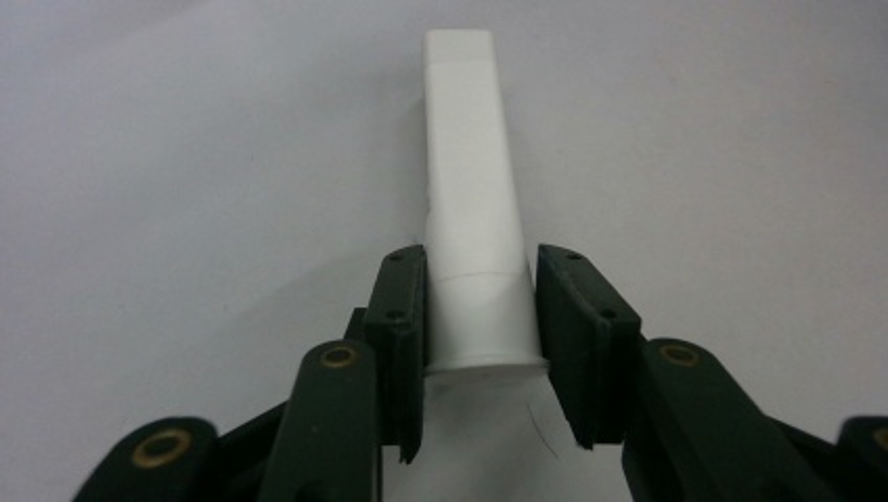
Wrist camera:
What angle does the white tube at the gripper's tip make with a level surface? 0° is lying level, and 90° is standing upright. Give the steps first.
Ends: lower column 489, row 370; upper column 456, row 27
Axis, upper to lower (right, down, forward): [0.05, 0.91, -0.42]
Up: [0.12, -0.32, -0.94]
Result: 6 degrees
